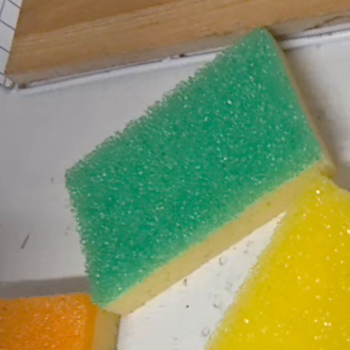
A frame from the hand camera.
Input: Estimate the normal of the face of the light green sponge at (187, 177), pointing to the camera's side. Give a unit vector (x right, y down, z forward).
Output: x=-0.61, y=-0.34, z=-0.71
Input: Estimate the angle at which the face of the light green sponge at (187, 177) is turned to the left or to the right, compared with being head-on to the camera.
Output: left by 40°
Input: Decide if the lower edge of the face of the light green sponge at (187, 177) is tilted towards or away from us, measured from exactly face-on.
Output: towards
